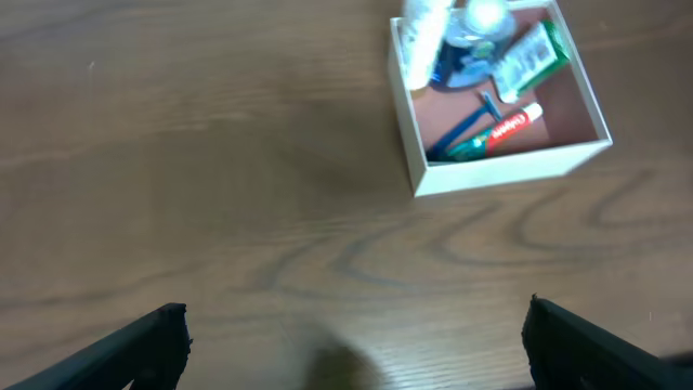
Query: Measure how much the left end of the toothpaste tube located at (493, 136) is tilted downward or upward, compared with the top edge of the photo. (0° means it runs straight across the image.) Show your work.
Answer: Ends: left (450, 162); right (541, 107)
Result: down by 31 degrees
